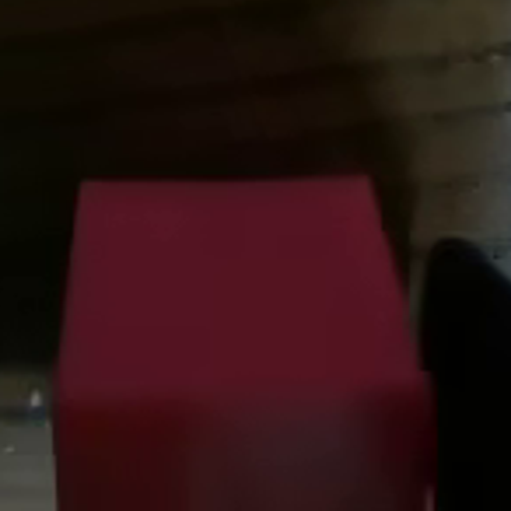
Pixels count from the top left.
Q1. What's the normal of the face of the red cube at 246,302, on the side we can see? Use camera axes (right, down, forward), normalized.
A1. x=0.02, y=-0.80, z=-0.60

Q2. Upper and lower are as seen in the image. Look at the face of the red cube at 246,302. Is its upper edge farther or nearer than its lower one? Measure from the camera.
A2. Farther

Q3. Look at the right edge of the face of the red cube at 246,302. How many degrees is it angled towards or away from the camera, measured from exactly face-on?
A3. Away from the camera by 2°

